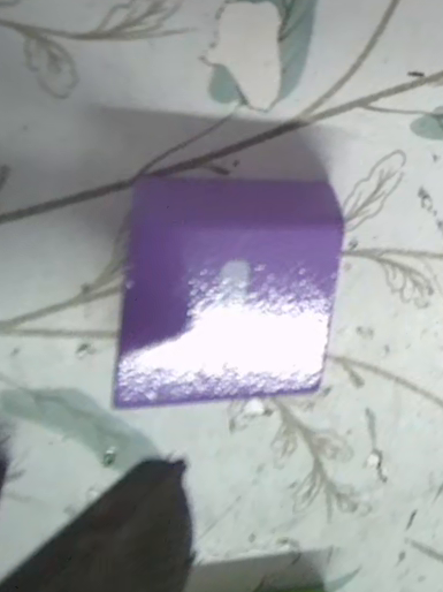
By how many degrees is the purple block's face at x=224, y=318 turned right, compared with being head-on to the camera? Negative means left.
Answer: 3
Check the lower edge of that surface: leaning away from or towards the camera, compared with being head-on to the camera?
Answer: Away.
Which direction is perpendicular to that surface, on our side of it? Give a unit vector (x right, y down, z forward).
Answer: [0.04, 0.51, -0.86]
